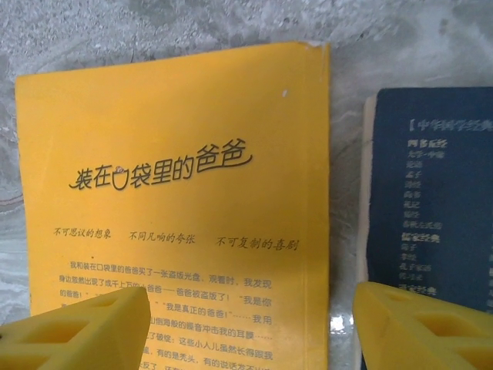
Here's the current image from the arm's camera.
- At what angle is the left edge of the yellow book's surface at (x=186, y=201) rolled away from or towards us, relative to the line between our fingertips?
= Away from us by 15 degrees
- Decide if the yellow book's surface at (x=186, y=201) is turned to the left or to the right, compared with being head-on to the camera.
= To the left
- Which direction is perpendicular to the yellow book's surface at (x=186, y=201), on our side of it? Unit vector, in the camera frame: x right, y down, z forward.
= [-0.27, 0.06, -0.96]
